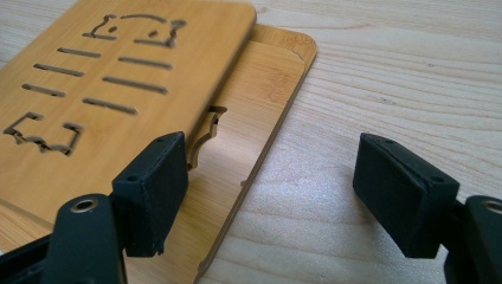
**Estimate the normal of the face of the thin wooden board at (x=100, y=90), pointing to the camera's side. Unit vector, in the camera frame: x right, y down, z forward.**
(-0.12, -0.48, -0.87)

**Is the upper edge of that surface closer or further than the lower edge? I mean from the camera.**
further

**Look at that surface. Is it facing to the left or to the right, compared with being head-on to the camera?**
left

